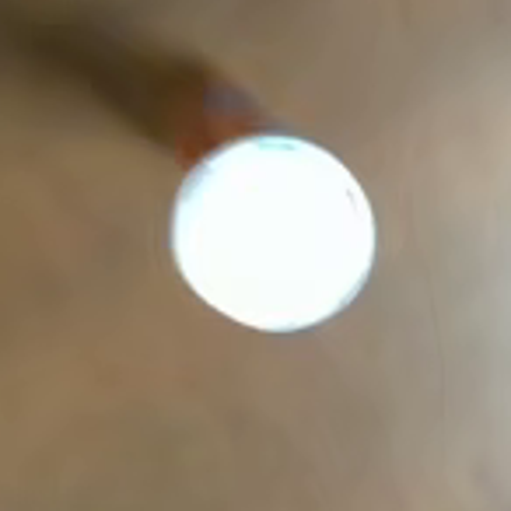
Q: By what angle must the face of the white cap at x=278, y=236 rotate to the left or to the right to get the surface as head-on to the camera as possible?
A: Turn it to the left by 8°
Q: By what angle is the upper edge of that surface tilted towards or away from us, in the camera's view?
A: Towards us by 15°
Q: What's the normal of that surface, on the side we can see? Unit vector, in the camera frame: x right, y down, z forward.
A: (0.12, 0.27, -0.96)
